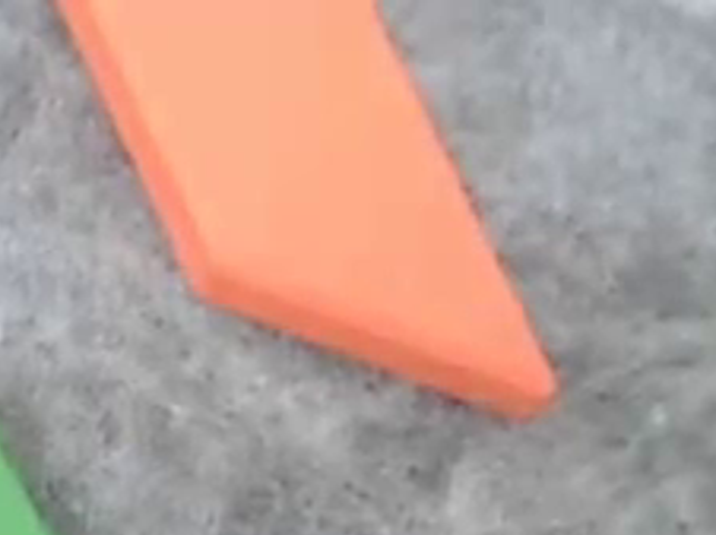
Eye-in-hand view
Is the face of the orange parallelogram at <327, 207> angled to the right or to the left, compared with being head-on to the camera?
Right.
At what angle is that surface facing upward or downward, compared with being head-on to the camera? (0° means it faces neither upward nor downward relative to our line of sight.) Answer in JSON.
{"direction": "up", "degrees": 26}
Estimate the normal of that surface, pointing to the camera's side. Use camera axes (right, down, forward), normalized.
(0.29, -0.39, -0.87)
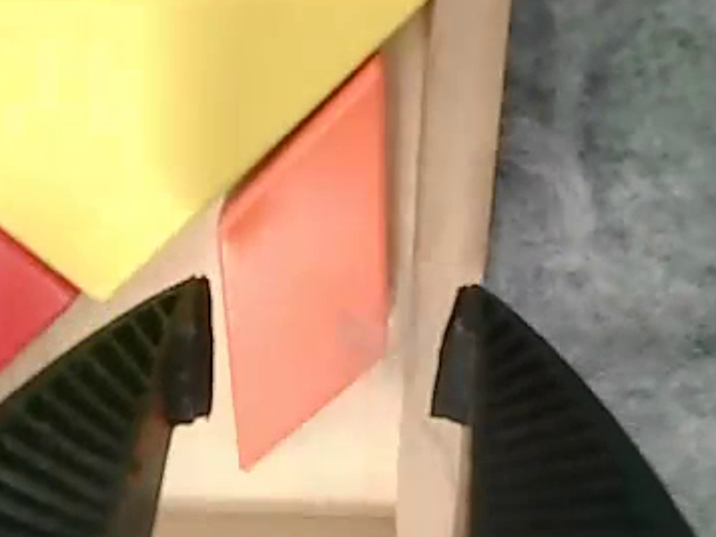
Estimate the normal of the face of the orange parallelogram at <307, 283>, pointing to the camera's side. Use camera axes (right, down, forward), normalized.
(0.07, 0.53, -0.85)
